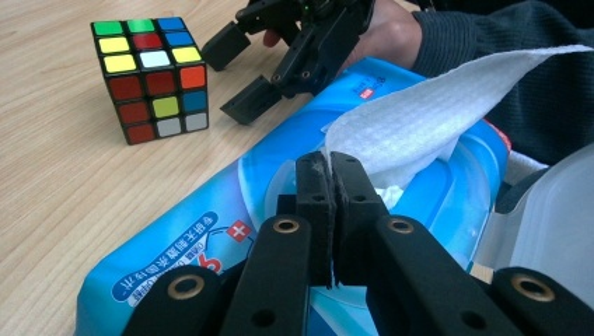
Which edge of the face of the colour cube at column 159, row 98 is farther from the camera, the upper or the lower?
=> Lower
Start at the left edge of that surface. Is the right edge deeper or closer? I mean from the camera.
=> Deeper
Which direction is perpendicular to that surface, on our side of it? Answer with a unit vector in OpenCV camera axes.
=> [0.46, 0.74, -0.49]
